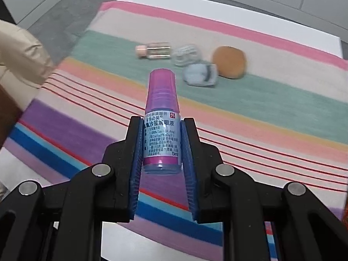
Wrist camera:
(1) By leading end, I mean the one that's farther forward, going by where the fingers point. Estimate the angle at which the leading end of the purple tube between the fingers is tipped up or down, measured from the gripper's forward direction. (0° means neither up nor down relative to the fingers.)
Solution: 25° up
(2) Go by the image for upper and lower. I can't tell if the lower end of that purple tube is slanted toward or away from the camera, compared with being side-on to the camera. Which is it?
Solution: toward
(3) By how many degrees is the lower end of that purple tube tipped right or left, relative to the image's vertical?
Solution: 1° right
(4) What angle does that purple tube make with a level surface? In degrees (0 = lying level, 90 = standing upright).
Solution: 11°
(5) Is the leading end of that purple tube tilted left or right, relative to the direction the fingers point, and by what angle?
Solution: 0°
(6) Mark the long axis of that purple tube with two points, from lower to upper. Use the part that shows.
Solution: (163, 174) and (161, 68)
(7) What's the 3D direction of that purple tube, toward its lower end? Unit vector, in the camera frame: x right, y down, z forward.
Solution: x=0.05, y=0.82, z=-0.56
